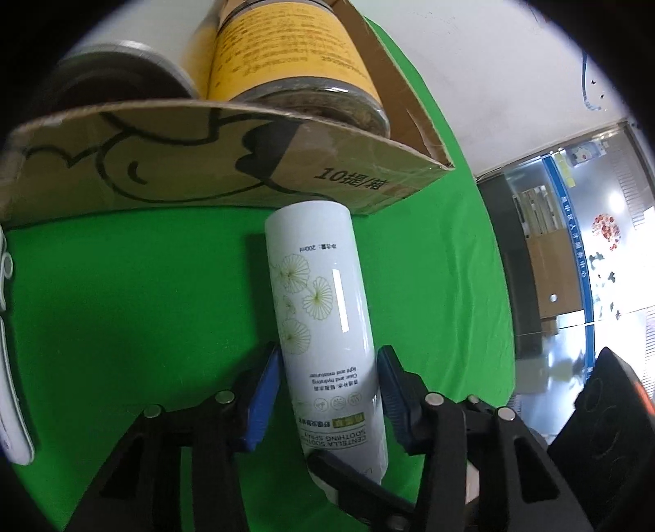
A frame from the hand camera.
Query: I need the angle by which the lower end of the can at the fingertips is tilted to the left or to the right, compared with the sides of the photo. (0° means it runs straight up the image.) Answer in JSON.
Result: {"direction": "right", "degrees": 12}
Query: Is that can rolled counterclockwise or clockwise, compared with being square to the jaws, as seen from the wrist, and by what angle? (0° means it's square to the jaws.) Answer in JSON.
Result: {"direction": "CCW", "degrees": 13}
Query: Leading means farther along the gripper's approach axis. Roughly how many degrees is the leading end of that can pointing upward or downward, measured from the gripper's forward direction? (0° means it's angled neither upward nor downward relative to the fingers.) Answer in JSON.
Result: {"direction": "up", "degrees": 66}
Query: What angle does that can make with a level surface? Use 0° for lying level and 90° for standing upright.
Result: 3°
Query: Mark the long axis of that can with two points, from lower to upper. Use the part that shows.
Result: (362, 486) and (300, 202)
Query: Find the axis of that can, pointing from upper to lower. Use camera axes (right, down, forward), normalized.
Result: [0.21, 0.96, -0.21]
